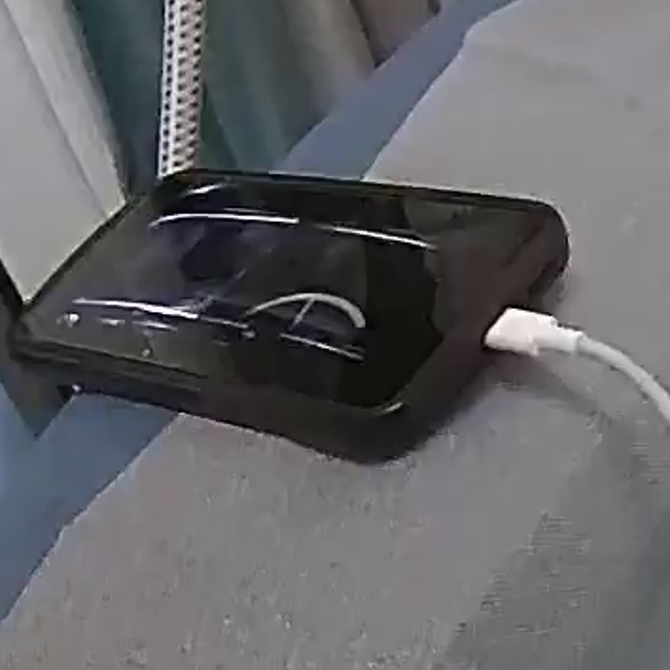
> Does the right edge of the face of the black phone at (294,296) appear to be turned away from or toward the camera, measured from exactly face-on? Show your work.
Normal (right, down, forward): (-0.38, -0.74, -0.55)
Result: toward the camera
